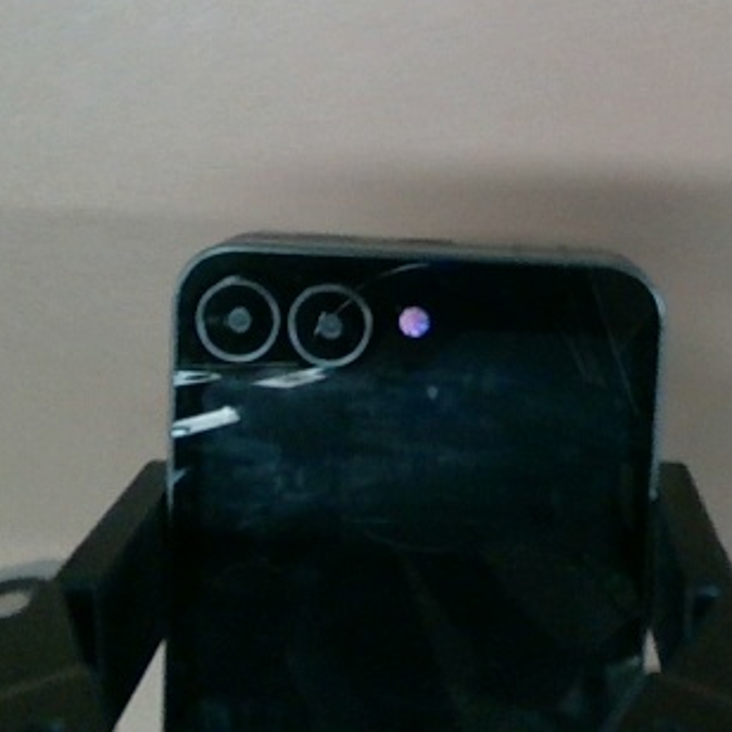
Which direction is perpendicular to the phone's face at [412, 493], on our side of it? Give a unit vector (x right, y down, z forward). x=-0.09, y=0.25, z=-0.96
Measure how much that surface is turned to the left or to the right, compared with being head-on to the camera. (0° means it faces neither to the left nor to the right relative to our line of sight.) 2° to the left
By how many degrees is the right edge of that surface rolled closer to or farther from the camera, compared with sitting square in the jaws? 2° farther from the camera
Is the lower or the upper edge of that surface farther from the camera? the lower edge
